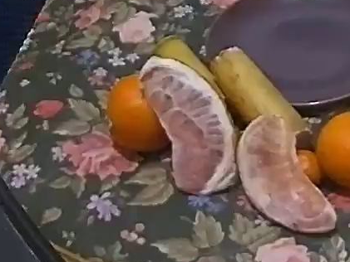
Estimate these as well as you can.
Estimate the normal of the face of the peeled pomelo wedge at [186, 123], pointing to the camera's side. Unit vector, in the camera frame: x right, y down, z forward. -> [-0.17, -0.01, -0.99]
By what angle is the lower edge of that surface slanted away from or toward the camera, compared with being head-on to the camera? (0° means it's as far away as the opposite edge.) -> 1° toward the camera.
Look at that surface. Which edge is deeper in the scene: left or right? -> The left edge.
